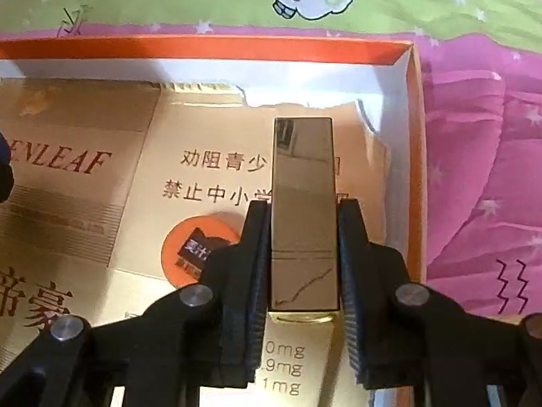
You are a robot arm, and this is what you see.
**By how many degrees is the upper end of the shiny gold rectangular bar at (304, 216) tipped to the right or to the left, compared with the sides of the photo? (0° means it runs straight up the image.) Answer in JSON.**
{"direction": "left", "degrees": 2}

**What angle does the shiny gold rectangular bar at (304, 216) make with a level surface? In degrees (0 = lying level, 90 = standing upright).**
3°

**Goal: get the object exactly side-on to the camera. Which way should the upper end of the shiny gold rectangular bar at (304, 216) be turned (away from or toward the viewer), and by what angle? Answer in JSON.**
{"turn": "toward", "degrees": 23}

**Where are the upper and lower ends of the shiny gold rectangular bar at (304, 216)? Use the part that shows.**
(301, 117) and (307, 314)

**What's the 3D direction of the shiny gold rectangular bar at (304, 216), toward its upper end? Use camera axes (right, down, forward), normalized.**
(0.01, -0.92, 0.40)

